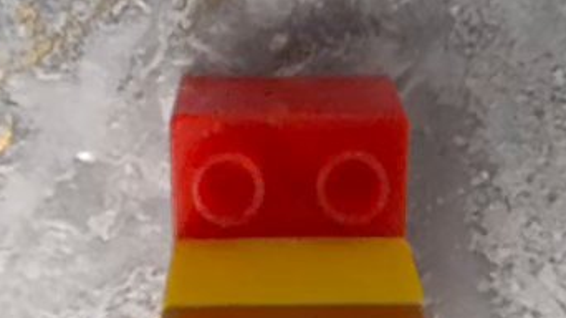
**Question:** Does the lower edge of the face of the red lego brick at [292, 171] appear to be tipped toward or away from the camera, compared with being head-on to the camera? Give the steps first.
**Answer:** Normal (right, down, forward): (0.06, 0.17, -0.98)
Result: away

